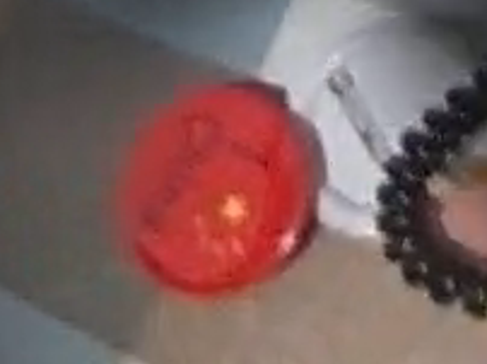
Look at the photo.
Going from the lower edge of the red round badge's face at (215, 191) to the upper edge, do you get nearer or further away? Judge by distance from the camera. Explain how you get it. Normal (right, down, forward): x=-0.64, y=-0.22, z=-0.74
Result: Further away.
